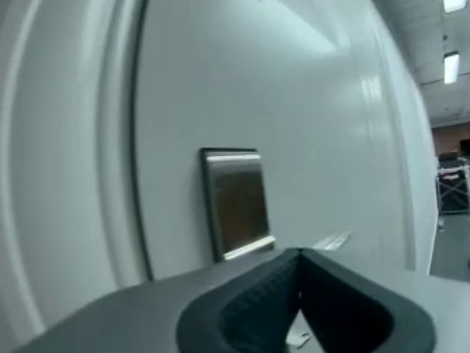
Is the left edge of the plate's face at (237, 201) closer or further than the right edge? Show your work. Normal (right, down, forward): x=0.56, y=-0.10, z=-0.82
Result: closer
